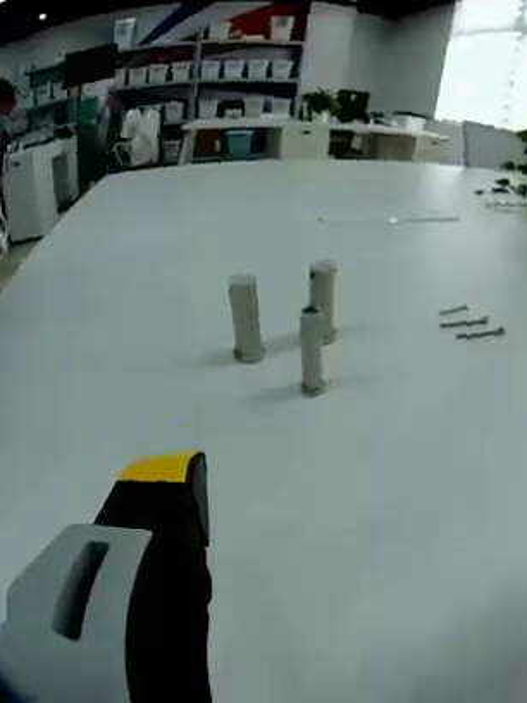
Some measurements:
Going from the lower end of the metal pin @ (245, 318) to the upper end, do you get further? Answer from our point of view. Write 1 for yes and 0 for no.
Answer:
0
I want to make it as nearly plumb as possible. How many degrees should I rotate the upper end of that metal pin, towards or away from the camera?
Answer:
turn it 1 deg towards the camera
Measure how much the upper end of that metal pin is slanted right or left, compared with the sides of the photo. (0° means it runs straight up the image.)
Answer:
5 deg left
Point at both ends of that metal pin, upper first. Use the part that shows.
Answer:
(242, 274) and (250, 363)
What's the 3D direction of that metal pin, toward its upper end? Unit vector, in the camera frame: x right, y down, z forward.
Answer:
(-0.06, -0.82, -0.57)
